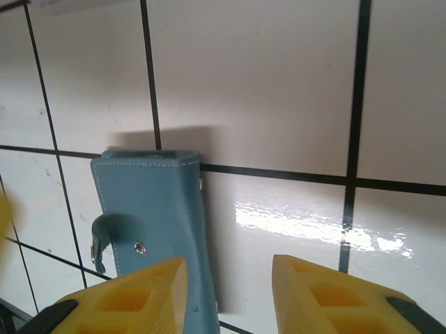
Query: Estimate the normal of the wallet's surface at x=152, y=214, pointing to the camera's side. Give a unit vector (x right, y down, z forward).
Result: x=-0.48, y=0.24, z=-0.84
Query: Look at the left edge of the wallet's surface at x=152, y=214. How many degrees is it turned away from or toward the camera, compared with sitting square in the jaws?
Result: away from the camera by 28°
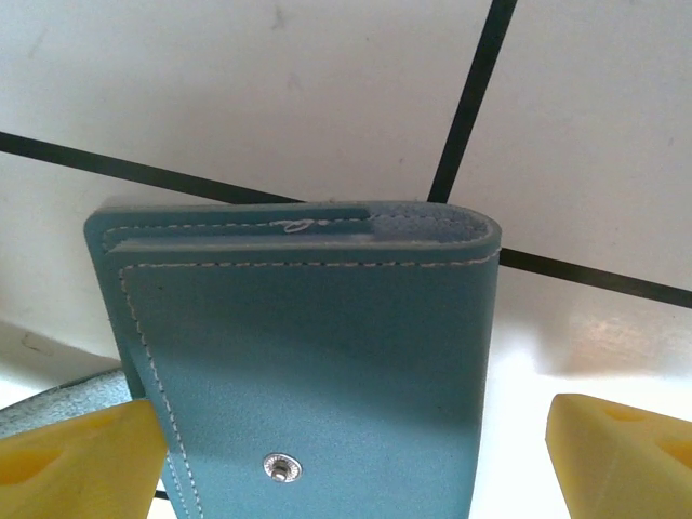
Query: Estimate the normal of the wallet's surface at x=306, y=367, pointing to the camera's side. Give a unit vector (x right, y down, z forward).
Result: x=-0.07, y=0.44, z=-0.89
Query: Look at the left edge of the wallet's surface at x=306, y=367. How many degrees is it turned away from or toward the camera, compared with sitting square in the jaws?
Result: away from the camera by 4°
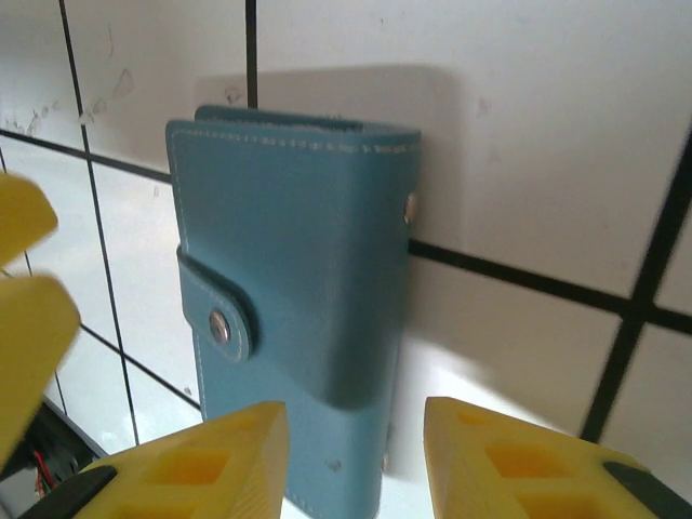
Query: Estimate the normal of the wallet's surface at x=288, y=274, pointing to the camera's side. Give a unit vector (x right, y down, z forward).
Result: x=-0.62, y=0.27, z=-0.74
